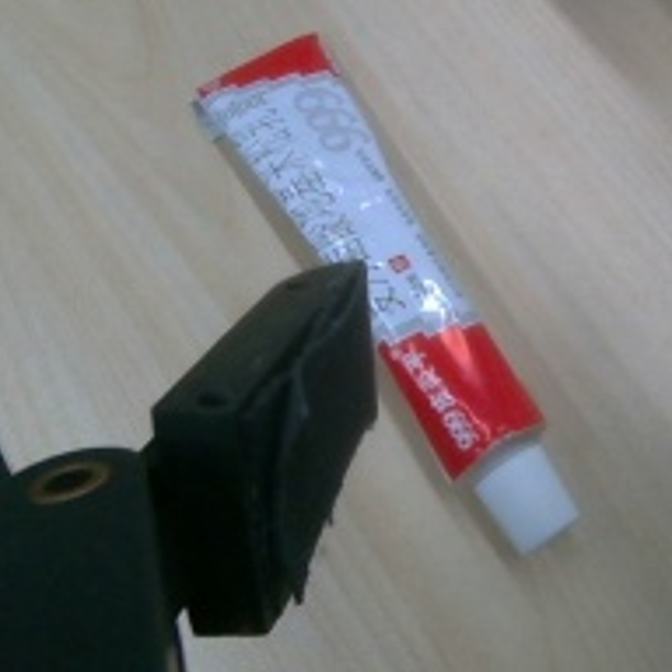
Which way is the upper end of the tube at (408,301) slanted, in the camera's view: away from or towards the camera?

away from the camera

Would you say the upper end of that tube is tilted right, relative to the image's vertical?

no

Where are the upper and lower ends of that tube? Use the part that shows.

(255,59) and (557,534)

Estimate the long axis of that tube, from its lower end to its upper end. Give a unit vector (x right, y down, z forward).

(-0.45, -0.79, 0.42)

